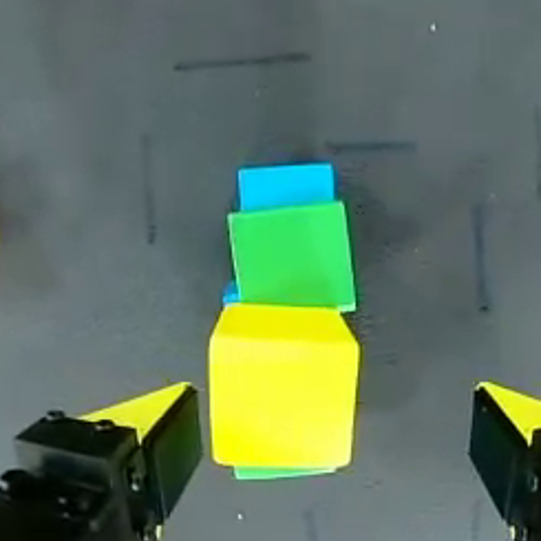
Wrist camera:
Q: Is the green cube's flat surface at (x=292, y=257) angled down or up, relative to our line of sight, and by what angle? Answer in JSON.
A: {"direction": "down", "degrees": 8}
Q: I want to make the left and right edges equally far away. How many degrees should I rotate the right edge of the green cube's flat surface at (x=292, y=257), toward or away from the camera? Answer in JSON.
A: {"turn": "toward", "degrees": 3}
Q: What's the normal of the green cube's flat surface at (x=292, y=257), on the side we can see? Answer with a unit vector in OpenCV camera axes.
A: [0.00, 0.17, -0.99]
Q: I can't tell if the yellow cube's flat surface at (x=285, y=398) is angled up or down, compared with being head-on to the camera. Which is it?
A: Down
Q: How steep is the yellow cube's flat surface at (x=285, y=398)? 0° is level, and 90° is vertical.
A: 1°
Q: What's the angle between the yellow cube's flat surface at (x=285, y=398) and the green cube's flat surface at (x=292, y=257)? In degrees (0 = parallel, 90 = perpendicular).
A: 2°
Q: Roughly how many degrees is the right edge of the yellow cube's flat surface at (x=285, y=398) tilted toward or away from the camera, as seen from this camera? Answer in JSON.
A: {"direction": "none", "degrees": 0}
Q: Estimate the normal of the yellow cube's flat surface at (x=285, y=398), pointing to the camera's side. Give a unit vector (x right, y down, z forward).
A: [-0.03, 0.17, -0.98]
